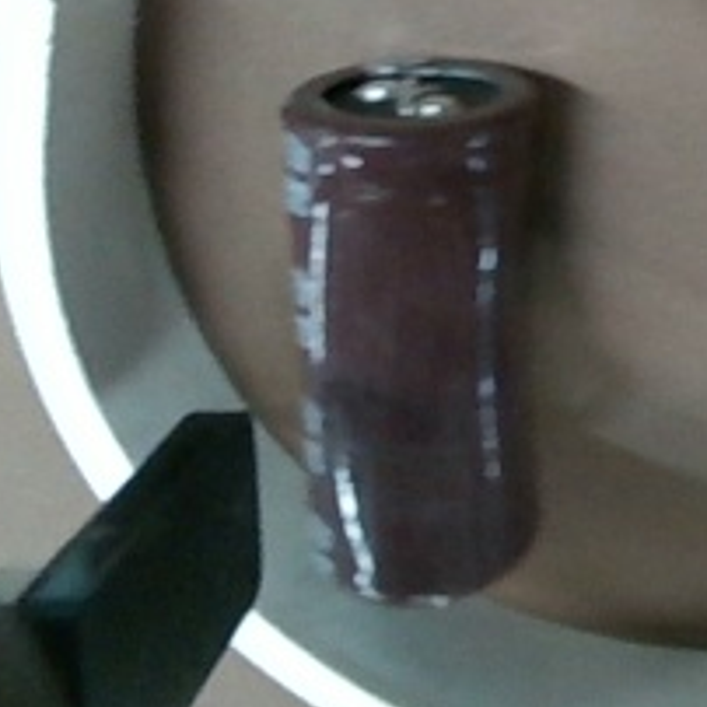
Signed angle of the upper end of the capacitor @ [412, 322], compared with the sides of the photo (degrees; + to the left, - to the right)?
1

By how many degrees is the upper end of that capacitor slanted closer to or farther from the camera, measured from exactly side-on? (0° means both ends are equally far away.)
closer by 26°

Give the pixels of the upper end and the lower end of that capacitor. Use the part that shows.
[410, 62] and [415, 603]

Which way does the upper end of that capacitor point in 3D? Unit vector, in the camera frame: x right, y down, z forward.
x=-0.05, y=-0.89, z=-0.45

